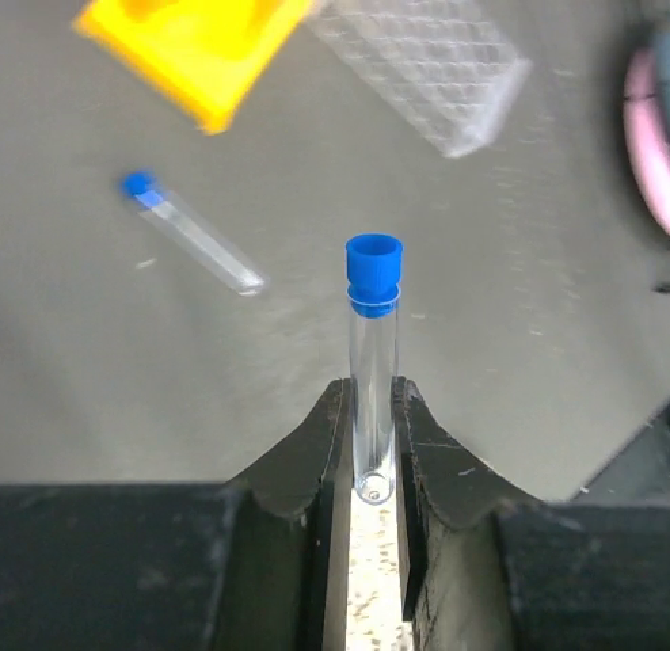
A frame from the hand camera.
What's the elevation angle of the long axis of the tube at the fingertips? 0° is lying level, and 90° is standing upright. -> 31 degrees
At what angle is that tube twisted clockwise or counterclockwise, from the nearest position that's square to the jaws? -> clockwise by 1 degree
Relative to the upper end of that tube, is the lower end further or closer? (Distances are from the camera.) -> further
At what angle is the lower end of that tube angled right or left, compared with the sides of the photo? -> 0 degrees
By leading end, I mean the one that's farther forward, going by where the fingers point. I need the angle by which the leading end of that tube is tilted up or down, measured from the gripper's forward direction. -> up by 74 degrees
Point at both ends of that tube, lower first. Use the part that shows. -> column 373, row 503 and column 374, row 233
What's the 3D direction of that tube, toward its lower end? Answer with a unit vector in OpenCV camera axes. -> (0.04, 0.83, 0.56)
